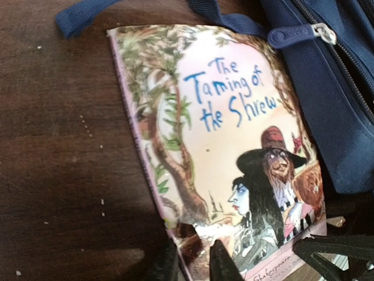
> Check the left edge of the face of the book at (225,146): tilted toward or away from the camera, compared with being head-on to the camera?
Toward.
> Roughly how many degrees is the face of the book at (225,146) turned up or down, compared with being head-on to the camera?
Up by 3 deg.
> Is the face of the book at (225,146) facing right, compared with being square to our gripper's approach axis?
Yes.
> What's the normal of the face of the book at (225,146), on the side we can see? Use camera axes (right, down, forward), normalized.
x=0.40, y=-0.07, z=-0.92
